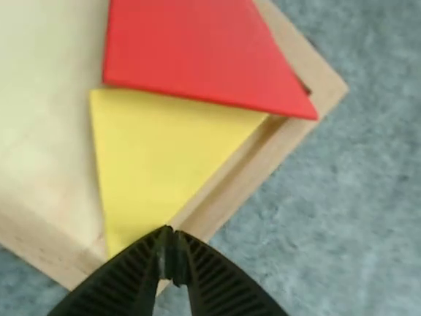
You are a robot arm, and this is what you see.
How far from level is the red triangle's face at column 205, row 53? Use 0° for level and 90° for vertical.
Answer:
4 degrees
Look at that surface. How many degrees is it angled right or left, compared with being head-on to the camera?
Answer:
right by 8 degrees
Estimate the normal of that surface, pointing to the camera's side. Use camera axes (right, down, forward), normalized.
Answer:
(0.16, 0.15, -0.98)
